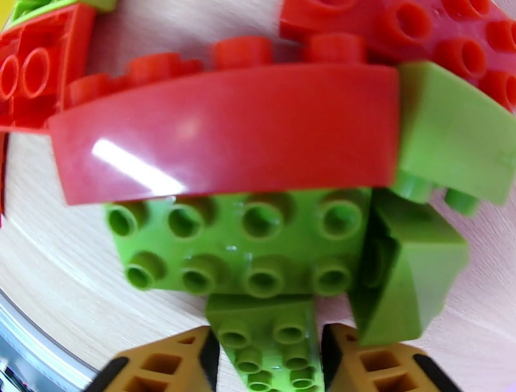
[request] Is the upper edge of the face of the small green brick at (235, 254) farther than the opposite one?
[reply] no
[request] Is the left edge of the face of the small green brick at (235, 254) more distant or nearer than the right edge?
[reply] more distant
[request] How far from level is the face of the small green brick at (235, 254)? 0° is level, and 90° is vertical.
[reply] 1 deg
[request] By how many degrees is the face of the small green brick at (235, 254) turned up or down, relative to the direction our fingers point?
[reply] 2 deg up
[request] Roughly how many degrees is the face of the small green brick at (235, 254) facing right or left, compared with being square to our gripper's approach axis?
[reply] 3 deg left
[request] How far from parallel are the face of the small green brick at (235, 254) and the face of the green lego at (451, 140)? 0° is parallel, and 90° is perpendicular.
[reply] 3 deg
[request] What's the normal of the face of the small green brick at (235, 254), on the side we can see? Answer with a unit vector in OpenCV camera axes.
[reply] [-0.07, 0.41, -0.91]
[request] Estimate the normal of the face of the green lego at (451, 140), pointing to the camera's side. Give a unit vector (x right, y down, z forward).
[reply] [-0.07, 0.36, -0.93]
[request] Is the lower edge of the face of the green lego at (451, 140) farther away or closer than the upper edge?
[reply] farther away
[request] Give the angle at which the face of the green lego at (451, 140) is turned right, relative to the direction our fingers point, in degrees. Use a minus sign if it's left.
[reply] -2
